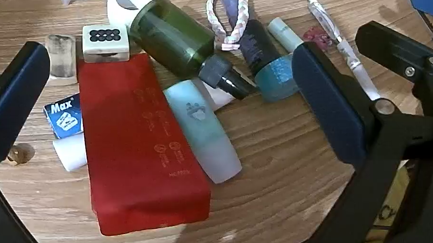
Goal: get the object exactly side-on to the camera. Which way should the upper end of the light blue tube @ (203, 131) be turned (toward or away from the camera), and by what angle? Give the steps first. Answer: Ends: upper (178, 82); lower (229, 179)
Axis, lower to upper (right, down, forward): x=-0.46, y=-0.89, z=0.01
Result: 0°
